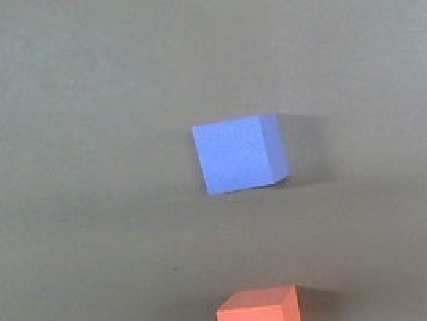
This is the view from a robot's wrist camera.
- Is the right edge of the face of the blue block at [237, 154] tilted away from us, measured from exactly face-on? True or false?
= False.
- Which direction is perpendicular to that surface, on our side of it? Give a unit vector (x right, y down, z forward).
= x=-0.36, y=0.12, z=-0.92
